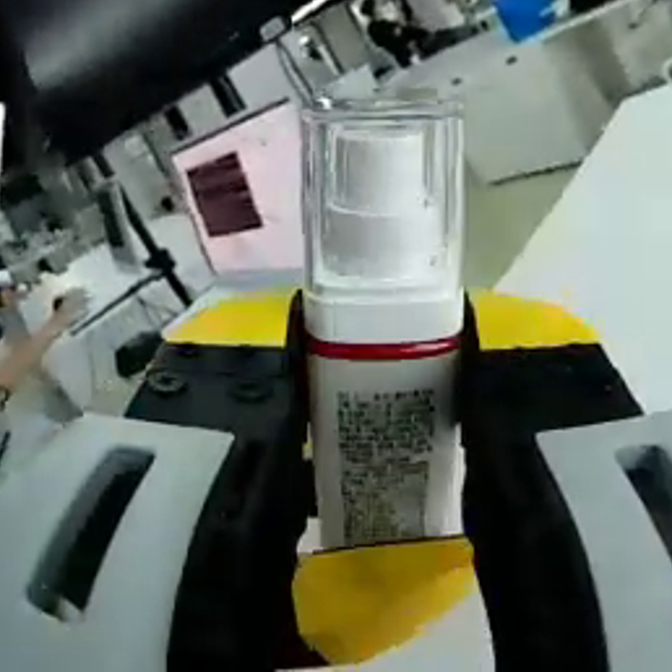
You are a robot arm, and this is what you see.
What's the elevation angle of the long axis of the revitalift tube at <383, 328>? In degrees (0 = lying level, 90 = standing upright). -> 59 degrees
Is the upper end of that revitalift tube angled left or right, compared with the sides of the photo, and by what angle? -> 1 degree right
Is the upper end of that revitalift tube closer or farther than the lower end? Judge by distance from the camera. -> closer
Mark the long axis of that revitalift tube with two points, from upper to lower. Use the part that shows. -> <389, 100> and <378, 550>
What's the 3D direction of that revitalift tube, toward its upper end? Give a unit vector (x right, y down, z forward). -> (0.01, -0.92, -0.39)
